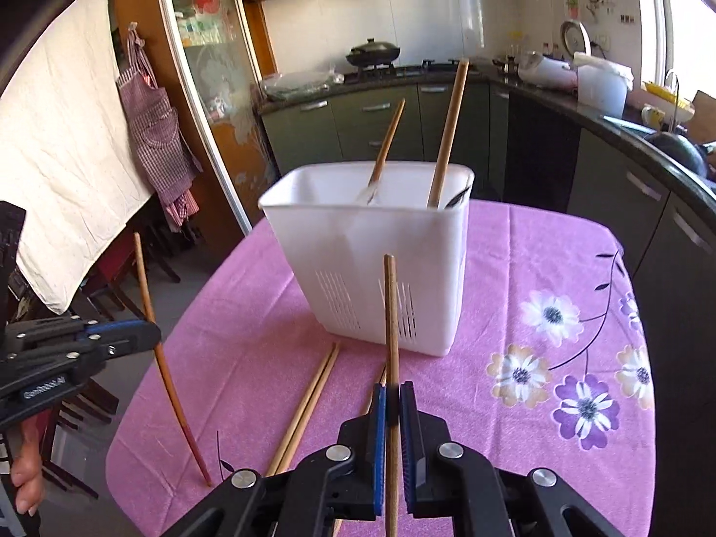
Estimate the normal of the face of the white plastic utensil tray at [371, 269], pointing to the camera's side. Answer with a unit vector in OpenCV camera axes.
x=-0.38, y=0.69, z=-0.62
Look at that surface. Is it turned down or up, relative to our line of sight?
down
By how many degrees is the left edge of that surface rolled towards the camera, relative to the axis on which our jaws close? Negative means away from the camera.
-19
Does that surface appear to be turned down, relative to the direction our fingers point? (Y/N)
Y
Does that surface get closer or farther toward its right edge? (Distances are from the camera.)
closer
